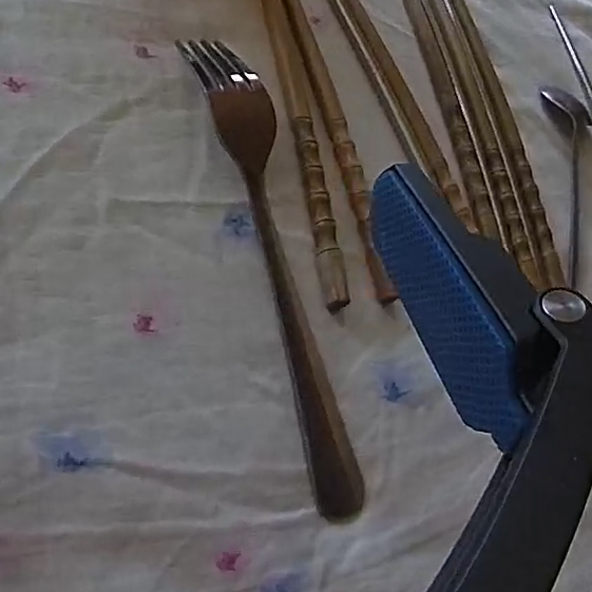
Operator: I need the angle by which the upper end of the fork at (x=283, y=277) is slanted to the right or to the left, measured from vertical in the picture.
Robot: 14° to the left
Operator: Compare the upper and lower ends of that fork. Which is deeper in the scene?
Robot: The upper end
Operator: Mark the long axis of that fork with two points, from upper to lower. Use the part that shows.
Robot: (x=216, y=29) and (x=341, y=521)
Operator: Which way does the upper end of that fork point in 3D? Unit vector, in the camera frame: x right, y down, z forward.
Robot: (-0.25, -0.93, 0.26)
